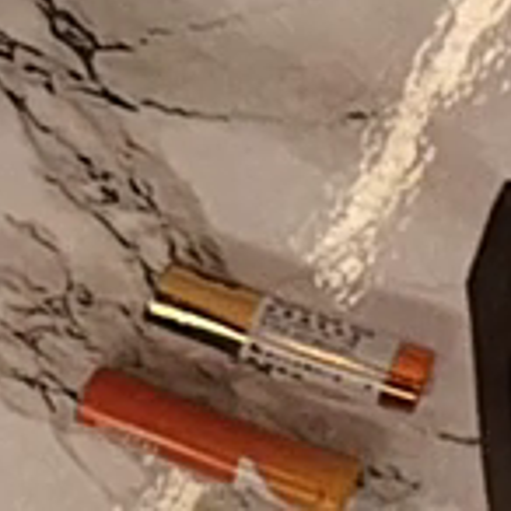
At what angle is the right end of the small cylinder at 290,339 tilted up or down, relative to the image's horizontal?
19 degrees down
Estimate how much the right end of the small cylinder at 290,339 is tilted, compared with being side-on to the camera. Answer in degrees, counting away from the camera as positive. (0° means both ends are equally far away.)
-2
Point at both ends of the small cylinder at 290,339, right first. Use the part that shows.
427,384 and 155,290
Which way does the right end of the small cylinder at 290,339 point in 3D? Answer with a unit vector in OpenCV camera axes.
(0.93, 0.35, -0.09)
